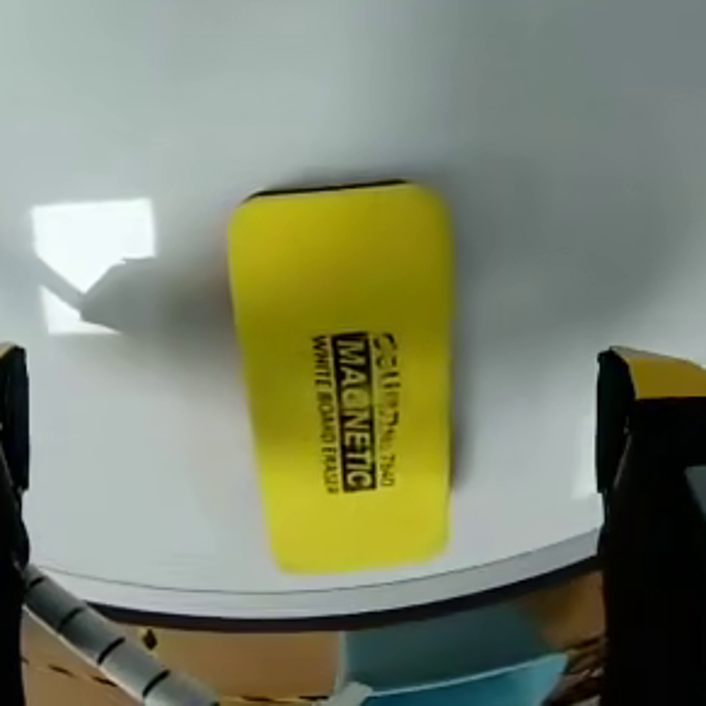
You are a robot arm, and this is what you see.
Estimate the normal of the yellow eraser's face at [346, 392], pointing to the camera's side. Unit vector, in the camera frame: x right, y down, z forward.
(0.10, 0.34, -0.93)
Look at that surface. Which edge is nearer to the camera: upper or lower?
Upper
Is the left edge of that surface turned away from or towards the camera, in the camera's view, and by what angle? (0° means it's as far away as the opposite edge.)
Towards by 5°
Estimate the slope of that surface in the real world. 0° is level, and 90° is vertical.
1°
